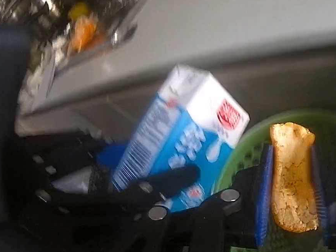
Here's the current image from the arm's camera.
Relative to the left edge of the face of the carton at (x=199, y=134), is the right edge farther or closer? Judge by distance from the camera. Farther.
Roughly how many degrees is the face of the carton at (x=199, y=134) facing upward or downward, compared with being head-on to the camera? Down by 14°.
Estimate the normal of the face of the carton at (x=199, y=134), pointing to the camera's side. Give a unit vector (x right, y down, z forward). x=0.36, y=0.20, z=-0.91
